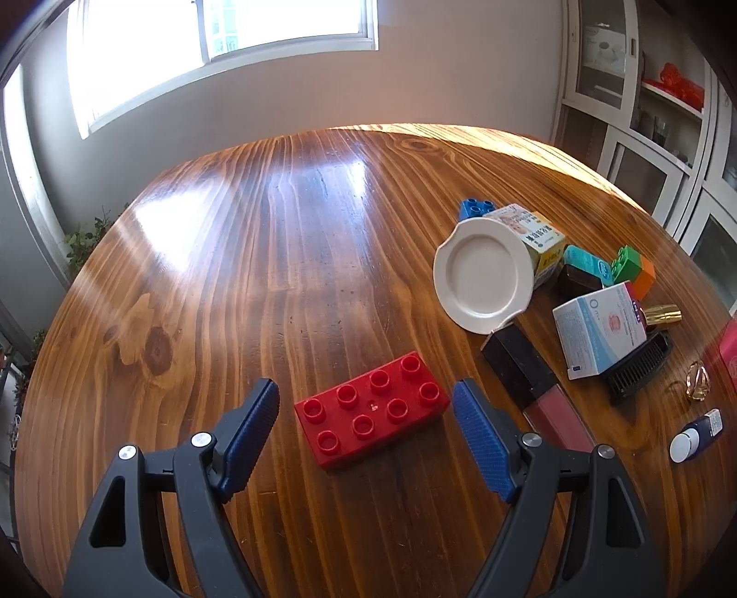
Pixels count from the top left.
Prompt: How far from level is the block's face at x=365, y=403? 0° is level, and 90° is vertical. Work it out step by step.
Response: Normal (right, down, forward): [0.01, -0.63, -0.78]
Up: [-0.02, -0.68, -0.73]
Result: 4 degrees

